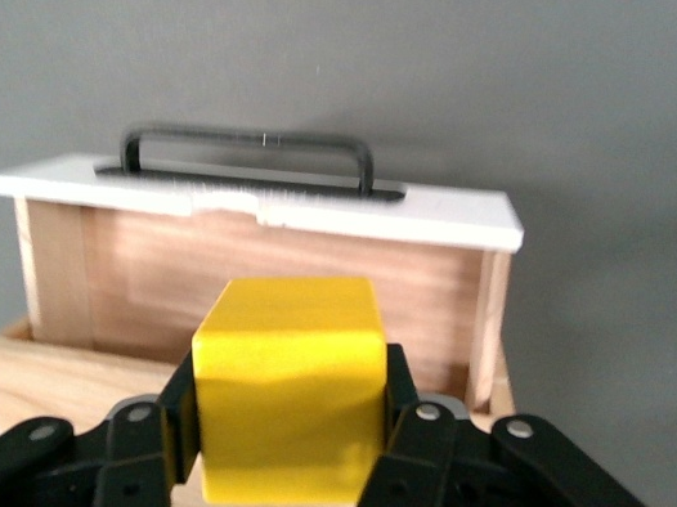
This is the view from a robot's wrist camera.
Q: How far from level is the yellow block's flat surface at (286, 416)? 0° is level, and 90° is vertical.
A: 13 degrees.
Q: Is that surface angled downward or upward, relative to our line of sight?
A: Downward.
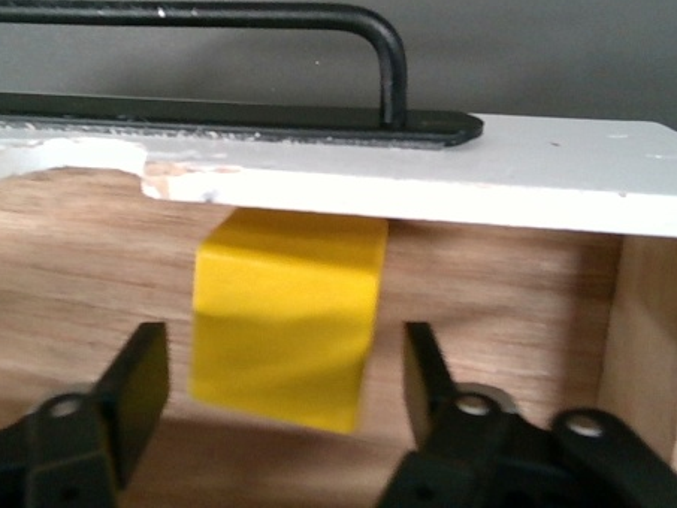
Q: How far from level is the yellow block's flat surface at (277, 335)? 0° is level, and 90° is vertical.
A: 4 degrees.
